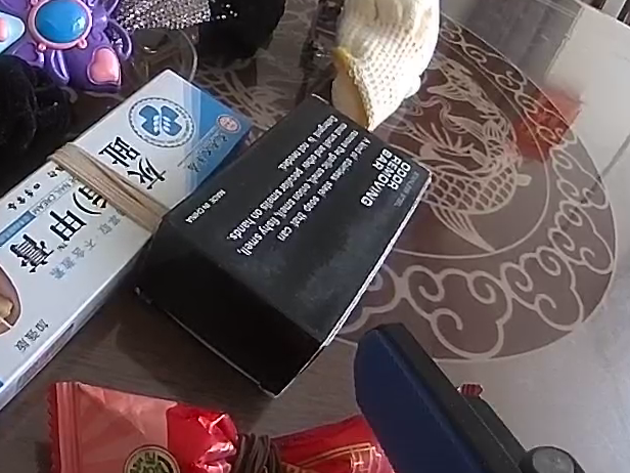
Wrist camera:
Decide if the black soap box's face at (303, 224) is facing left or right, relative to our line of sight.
right

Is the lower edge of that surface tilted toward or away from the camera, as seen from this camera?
toward

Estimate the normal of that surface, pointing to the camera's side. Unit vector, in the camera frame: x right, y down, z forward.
x=0.39, y=-0.62, z=-0.68

